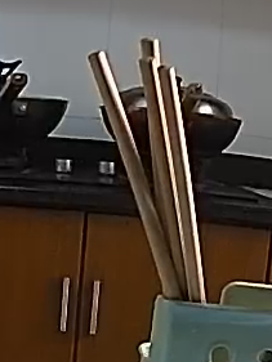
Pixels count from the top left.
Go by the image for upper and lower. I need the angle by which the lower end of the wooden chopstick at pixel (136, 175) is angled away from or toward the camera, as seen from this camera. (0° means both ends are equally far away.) Away by 13°.
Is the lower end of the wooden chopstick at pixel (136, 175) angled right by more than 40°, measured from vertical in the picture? No.
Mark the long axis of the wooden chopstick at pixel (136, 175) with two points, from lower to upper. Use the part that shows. (176, 300) and (93, 52)
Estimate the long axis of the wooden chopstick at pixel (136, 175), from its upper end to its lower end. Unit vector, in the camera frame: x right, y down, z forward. [0.29, 0.93, 0.22]
